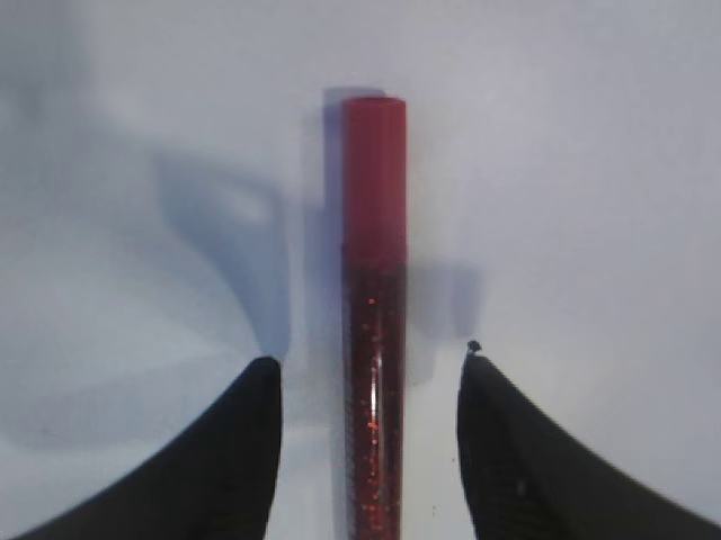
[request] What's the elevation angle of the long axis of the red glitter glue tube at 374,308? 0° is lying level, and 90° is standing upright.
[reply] 3°.
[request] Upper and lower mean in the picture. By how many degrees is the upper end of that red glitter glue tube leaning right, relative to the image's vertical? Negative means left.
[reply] 1
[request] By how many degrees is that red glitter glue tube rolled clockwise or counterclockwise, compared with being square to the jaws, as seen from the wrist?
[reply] 0°.
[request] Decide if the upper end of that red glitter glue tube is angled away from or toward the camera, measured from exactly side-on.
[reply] Toward.
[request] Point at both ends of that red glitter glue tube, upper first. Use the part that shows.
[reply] 377,97 and 372,539
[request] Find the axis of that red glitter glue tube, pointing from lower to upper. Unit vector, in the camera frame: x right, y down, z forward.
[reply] (0.00, -0.93, -0.37)
